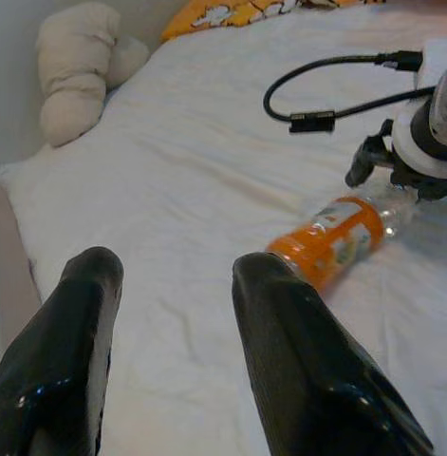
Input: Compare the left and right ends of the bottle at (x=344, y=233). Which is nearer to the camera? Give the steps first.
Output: Ends: right (x=411, y=186); left (x=284, y=275)
Axis, left to right (right, down, forward): [0.77, -0.49, 0.40]
Result: Left.
